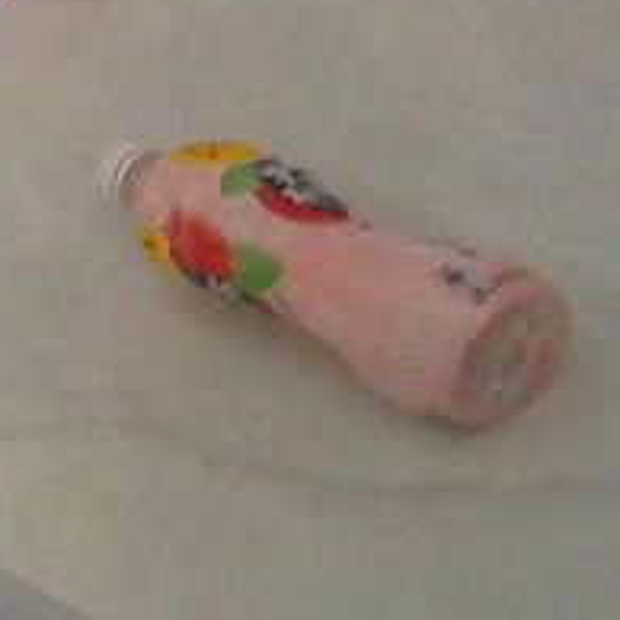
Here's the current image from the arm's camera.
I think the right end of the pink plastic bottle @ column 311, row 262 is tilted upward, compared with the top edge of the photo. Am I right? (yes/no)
no
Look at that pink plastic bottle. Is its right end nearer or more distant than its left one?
nearer
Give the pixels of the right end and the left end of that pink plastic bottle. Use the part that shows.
column 545, row 387 and column 110, row 155
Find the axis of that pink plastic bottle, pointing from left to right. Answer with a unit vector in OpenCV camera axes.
(0.70, 0.45, -0.55)
